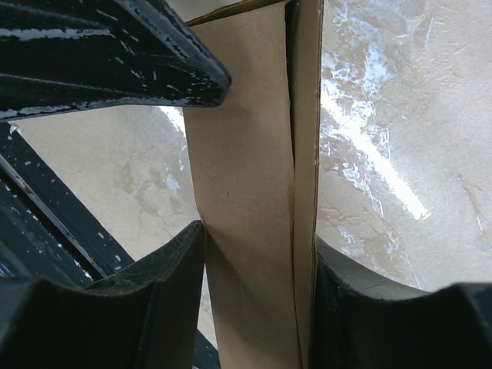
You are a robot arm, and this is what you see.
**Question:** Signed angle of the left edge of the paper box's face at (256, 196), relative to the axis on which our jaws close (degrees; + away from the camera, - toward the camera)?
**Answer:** 23

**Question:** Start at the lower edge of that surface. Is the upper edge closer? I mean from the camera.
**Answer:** Yes.

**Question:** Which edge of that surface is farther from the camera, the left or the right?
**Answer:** Left.

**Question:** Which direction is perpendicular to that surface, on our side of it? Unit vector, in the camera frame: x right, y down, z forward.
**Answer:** [-0.42, 0.25, -0.87]

